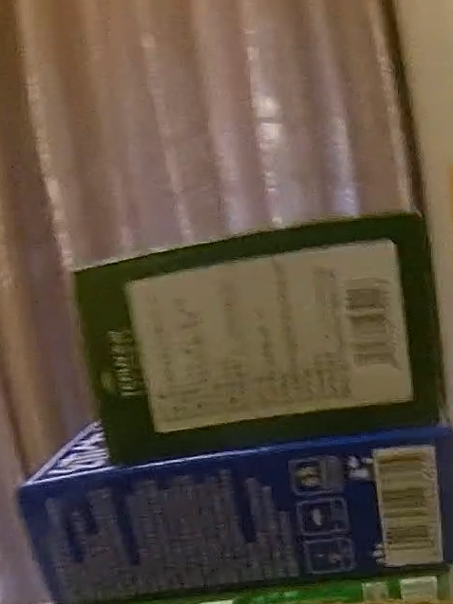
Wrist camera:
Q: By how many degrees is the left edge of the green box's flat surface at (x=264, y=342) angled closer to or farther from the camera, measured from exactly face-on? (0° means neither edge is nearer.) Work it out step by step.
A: Normal (right, down, forward): (-0.17, 0.11, -0.98)
Result: Farther by 7 degrees.
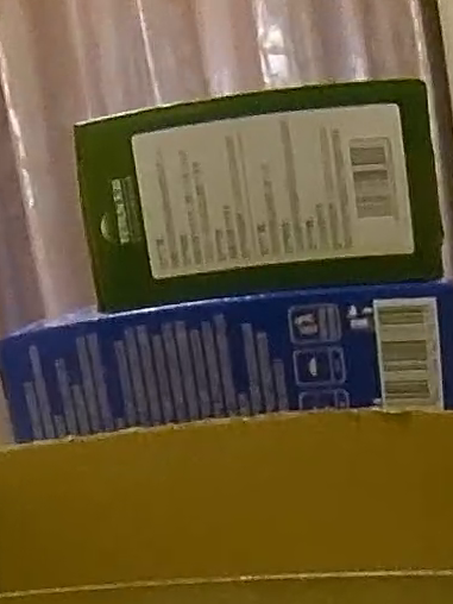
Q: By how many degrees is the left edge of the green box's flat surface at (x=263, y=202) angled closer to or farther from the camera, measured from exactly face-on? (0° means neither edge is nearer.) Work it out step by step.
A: Normal (right, down, forward): (-0.16, 0.09, -0.98)
Result: Farther by 7 degrees.
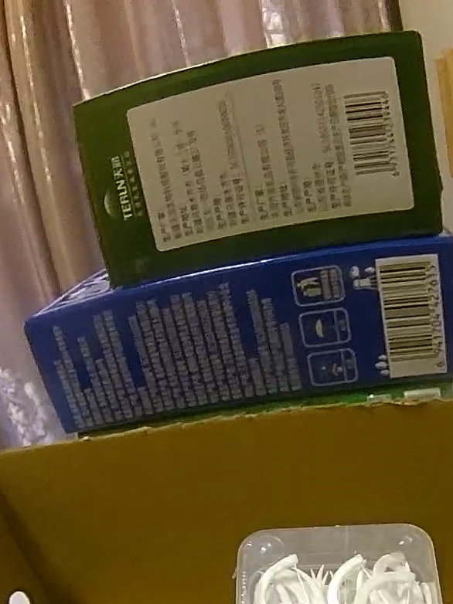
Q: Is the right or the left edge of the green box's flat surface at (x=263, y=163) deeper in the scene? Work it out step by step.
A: Normal (right, down, forward): (-0.19, 0.27, -0.94)
Result: Left.
